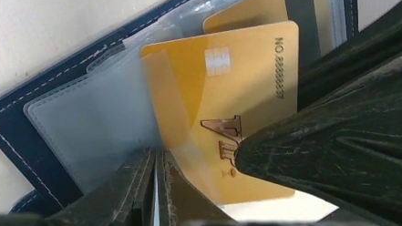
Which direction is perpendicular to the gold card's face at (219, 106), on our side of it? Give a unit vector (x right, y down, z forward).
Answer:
[0.08, 0.55, -0.83]
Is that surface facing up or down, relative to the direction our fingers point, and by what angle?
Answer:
17° up.
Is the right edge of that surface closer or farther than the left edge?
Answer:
Farther.
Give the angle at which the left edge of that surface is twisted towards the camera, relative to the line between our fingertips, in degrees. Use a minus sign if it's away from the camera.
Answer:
1
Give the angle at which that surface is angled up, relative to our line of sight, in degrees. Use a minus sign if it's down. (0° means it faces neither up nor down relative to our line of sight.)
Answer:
-32
